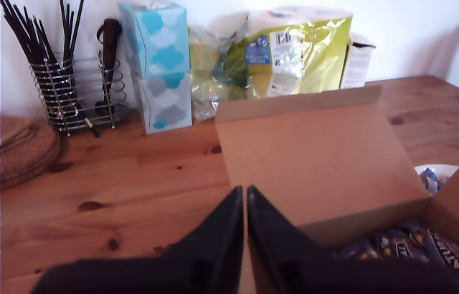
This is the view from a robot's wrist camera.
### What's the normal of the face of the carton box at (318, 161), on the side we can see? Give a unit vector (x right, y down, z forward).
(0.17, -0.45, -0.88)

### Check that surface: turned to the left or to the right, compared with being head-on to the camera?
Right.

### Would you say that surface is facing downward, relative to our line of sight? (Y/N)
N

